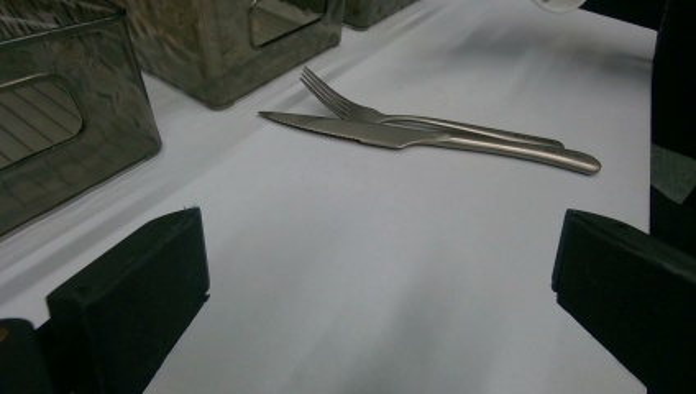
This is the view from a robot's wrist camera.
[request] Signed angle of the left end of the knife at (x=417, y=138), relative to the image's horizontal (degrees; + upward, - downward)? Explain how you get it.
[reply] Ends: left (x=259, y=119); right (x=601, y=161)
Result: 7
